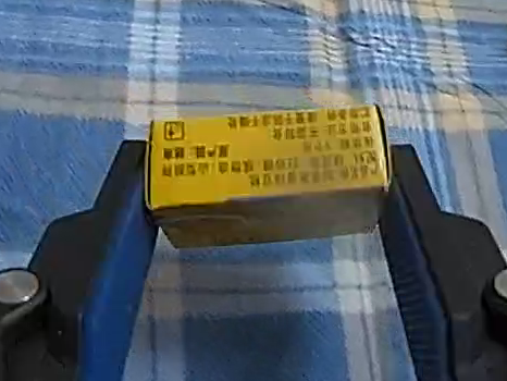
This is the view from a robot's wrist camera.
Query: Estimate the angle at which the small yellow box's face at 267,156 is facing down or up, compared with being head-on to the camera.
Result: up by 23°
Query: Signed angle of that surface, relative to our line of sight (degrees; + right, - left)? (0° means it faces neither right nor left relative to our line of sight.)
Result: 0
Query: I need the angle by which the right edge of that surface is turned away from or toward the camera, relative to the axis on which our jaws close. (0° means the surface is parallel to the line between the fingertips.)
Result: toward by 1°
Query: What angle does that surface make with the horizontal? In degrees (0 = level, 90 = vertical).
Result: 13°
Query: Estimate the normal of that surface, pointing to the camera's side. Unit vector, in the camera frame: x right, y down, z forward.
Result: (-0.03, -0.35, -0.94)
